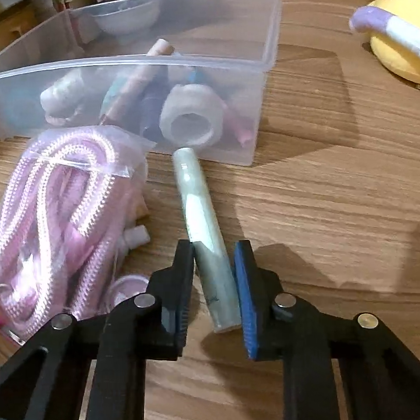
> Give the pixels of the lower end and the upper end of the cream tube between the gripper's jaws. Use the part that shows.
[231, 329] and [182, 148]
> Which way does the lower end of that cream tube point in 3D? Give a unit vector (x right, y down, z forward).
[0.24, 0.80, -0.56]
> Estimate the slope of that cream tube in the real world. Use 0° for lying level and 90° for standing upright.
1 degree
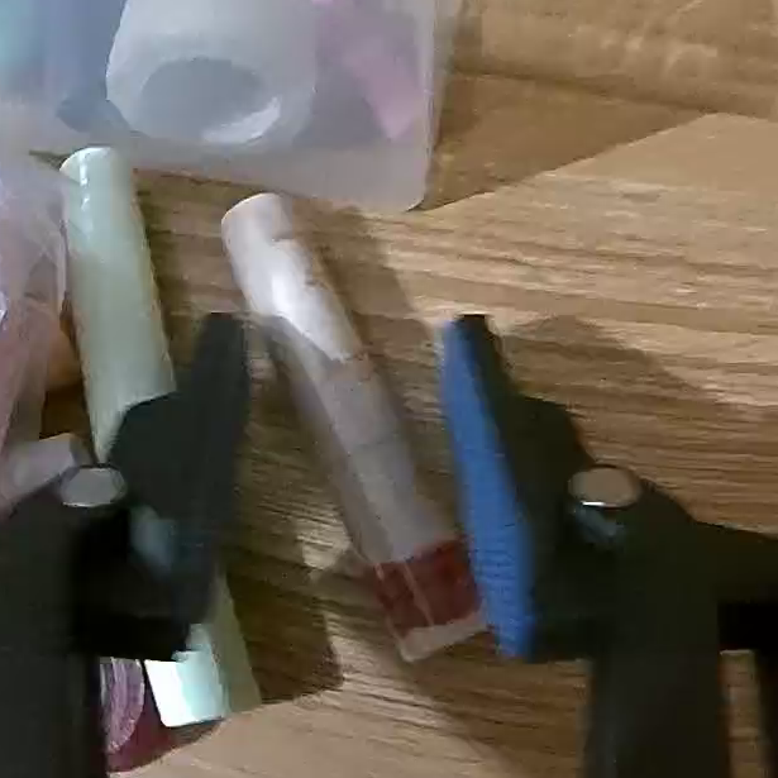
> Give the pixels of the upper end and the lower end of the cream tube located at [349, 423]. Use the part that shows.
[250, 198] and [454, 642]
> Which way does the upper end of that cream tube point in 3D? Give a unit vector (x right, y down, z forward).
[-0.41, -0.85, 0.34]
